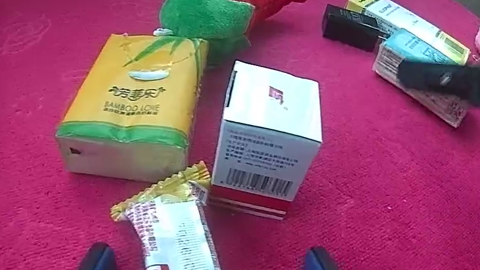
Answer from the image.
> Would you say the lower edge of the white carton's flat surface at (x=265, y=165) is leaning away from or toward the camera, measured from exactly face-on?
away
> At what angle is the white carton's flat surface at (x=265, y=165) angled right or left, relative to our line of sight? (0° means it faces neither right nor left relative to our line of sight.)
left by 8°
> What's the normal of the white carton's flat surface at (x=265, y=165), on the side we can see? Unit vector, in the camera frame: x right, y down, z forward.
(-0.14, 0.69, -0.71)
